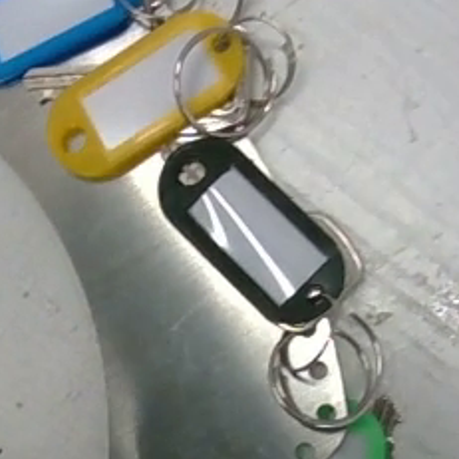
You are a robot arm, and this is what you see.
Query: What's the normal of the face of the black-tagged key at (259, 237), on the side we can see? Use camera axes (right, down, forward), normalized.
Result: [-0.18, -0.13, -0.98]
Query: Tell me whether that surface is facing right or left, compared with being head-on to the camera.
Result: left
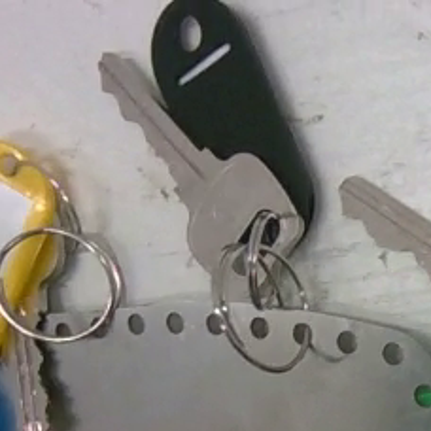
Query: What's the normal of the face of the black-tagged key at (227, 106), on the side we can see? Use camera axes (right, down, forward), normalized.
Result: [-0.61, 0.00, -0.79]
